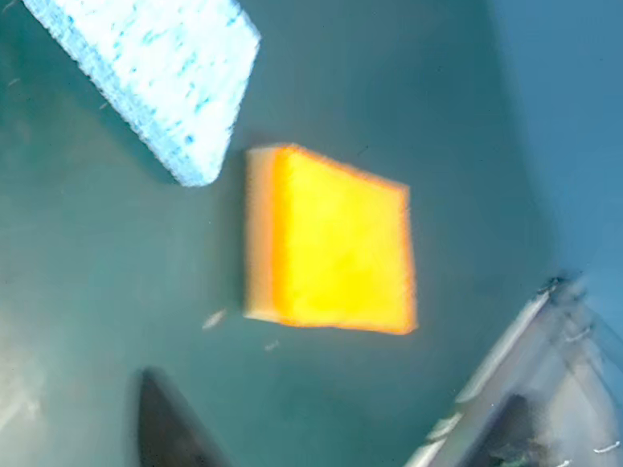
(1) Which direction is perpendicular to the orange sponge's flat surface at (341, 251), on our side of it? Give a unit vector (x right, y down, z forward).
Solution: x=0.88, y=0.00, z=-0.47
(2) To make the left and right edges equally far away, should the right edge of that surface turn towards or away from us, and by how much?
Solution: turn it towards us by 64 degrees
